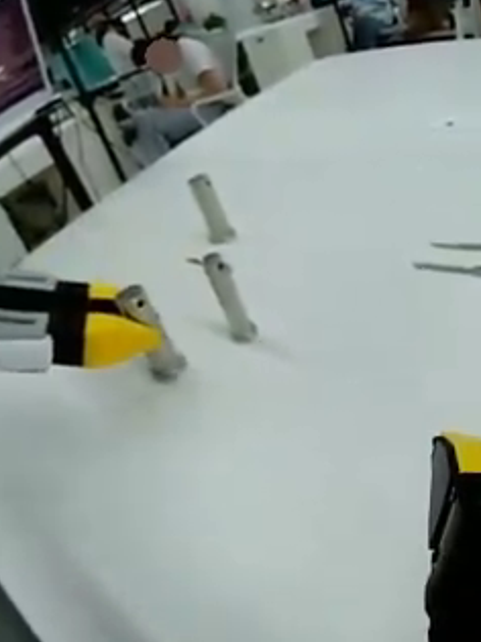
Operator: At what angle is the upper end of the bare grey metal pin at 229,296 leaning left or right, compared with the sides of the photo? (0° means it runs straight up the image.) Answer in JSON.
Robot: {"direction": "left", "degrees": 23}
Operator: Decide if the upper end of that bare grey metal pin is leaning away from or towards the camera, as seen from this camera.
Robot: towards
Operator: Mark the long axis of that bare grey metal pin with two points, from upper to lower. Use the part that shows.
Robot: 210,251 and 248,341
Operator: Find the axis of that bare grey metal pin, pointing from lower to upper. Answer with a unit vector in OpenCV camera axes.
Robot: (-0.30, -0.72, -0.63)
